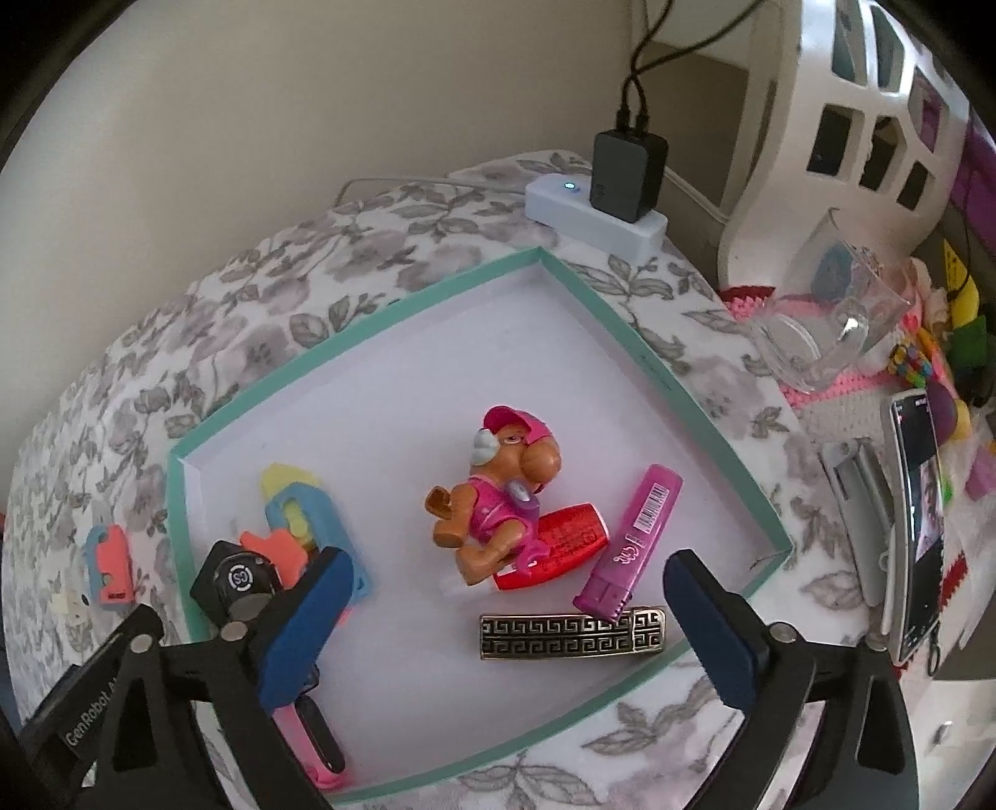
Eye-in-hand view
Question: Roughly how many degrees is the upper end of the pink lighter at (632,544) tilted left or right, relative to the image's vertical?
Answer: right by 26 degrees

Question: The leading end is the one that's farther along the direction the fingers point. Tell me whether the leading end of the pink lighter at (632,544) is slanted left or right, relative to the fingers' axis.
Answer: right

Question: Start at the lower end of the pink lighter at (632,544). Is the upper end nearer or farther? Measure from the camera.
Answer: farther

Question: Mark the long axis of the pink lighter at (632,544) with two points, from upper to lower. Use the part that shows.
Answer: (667,468) and (593,617)

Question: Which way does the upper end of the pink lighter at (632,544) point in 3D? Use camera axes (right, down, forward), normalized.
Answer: (0.56, -0.63, 0.54)

